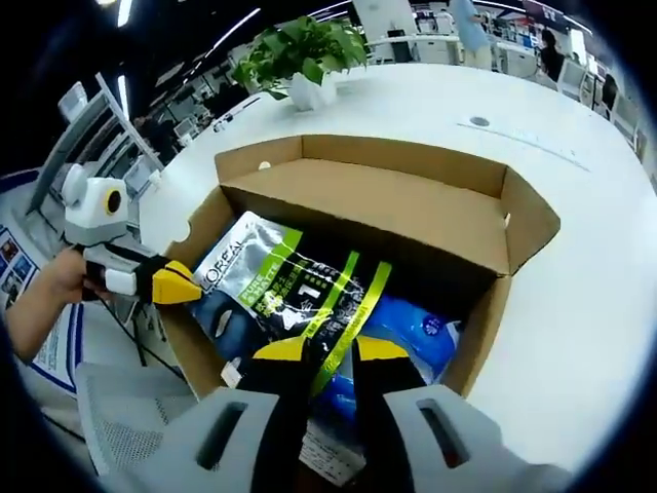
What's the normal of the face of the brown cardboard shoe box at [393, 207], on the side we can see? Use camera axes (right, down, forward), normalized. x=-0.03, y=-0.84, z=-0.54
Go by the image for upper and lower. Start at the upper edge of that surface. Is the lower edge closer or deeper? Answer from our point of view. Closer
